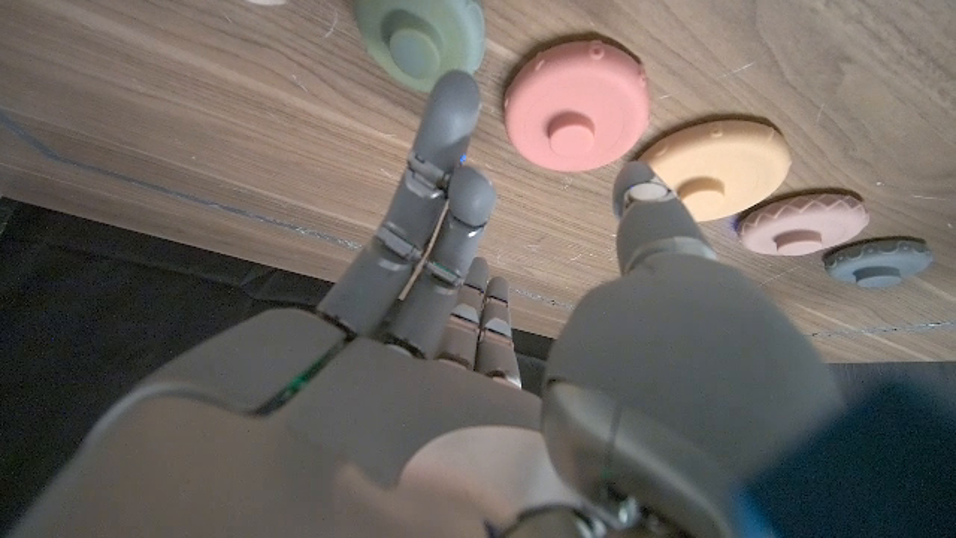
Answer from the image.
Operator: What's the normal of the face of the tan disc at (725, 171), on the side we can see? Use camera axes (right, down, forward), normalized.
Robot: x=-0.16, y=0.92, z=-0.36
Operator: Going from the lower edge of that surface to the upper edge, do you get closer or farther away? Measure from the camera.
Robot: closer
